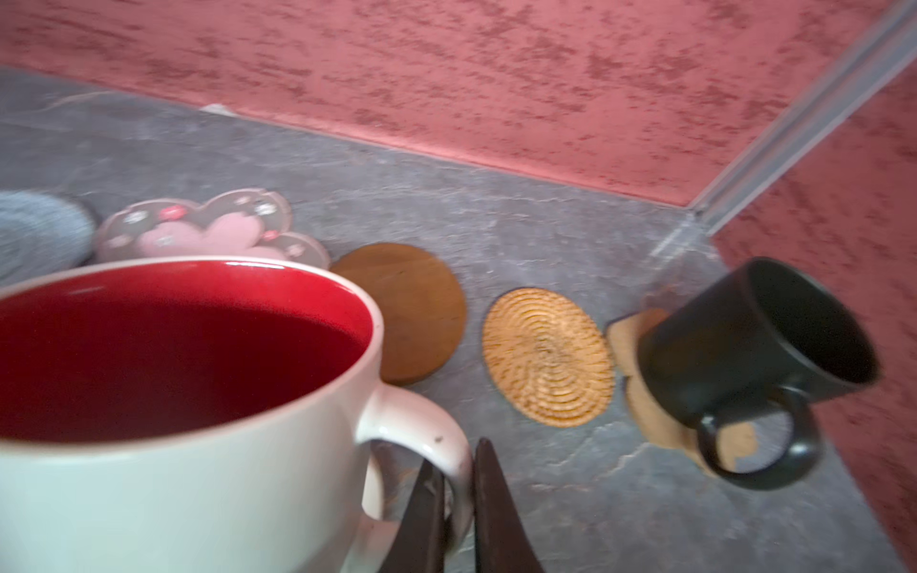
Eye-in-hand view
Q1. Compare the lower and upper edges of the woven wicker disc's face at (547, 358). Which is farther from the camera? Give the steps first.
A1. Normal (right, down, forward): [0.23, -0.56, -0.80]
Result: The upper edge.

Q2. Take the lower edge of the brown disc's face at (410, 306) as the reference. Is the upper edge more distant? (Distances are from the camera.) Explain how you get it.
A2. Normal (right, down, forward): [0.23, -0.56, -0.79]
Result: Yes.

